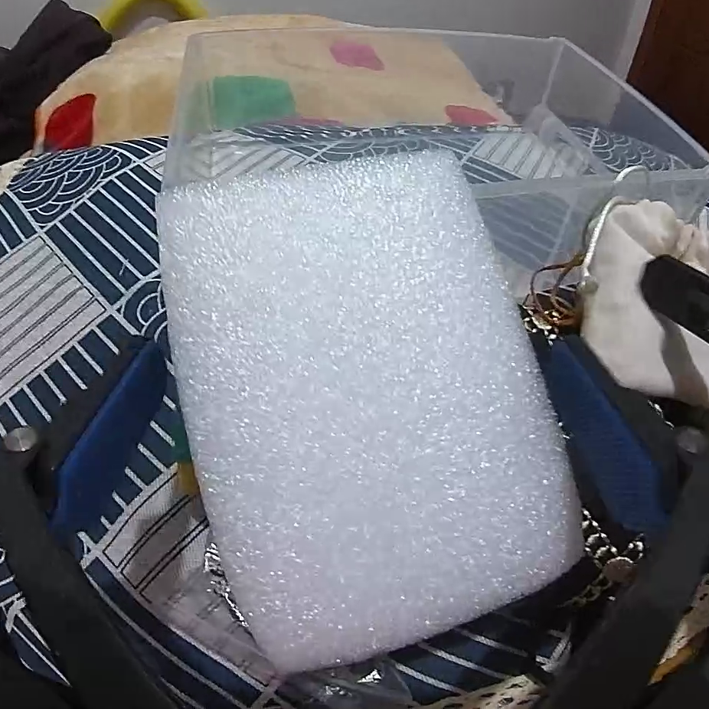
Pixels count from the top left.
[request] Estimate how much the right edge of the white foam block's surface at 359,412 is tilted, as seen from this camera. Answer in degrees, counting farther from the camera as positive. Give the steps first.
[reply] Normal (right, down, forward): x=0.12, y=-0.16, z=-0.98
Result: 8
